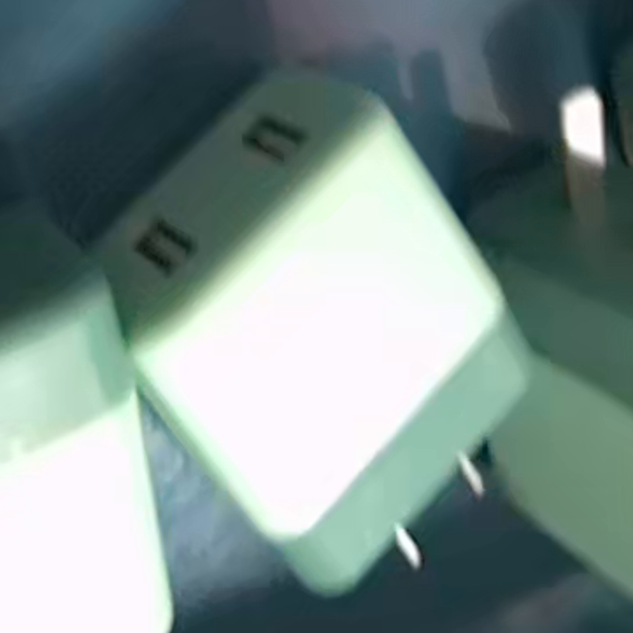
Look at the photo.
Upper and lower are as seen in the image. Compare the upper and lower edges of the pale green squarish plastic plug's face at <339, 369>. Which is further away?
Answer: Lower.
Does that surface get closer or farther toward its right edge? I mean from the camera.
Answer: Farther.
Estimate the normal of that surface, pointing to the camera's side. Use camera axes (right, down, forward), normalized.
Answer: (0.50, 0.32, -0.80)
